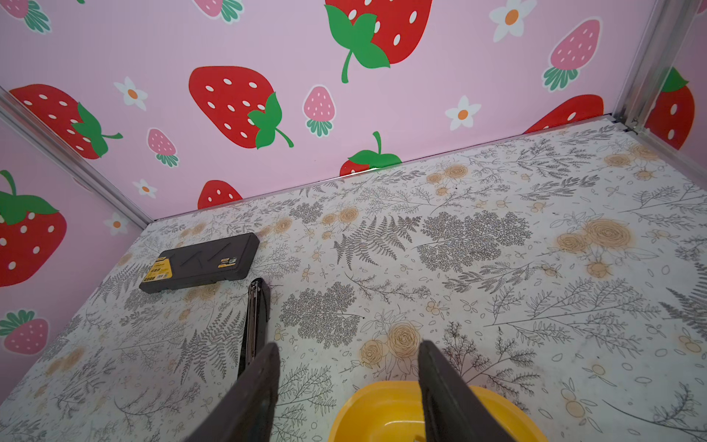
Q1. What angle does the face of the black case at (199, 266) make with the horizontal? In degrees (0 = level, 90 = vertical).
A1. 1°

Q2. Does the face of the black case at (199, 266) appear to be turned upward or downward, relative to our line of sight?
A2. up

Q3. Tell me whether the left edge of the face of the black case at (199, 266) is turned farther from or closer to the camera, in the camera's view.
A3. farther

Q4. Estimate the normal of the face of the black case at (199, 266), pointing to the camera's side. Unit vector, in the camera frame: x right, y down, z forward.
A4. (-0.30, -0.66, -0.69)

